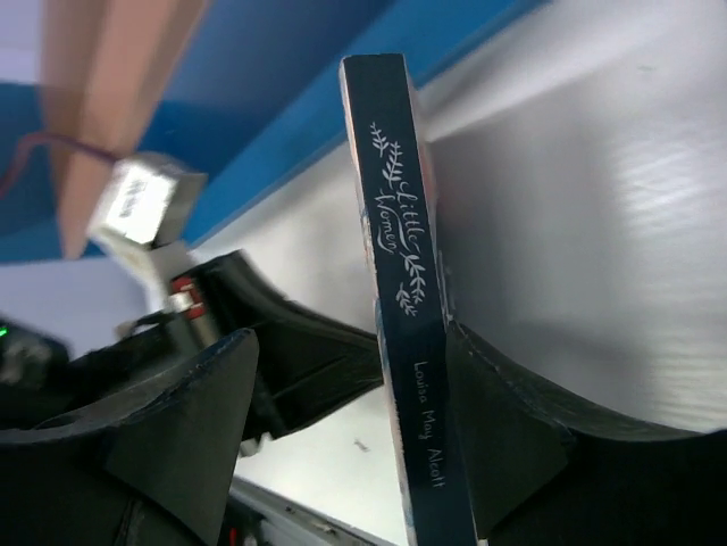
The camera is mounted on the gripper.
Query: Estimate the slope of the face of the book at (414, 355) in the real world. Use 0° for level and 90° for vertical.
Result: 56°
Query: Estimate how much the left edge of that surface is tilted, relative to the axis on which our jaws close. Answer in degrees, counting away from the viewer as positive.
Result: -4
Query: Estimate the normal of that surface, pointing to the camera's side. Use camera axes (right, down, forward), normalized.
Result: x=0.06, y=-0.04, z=-1.00
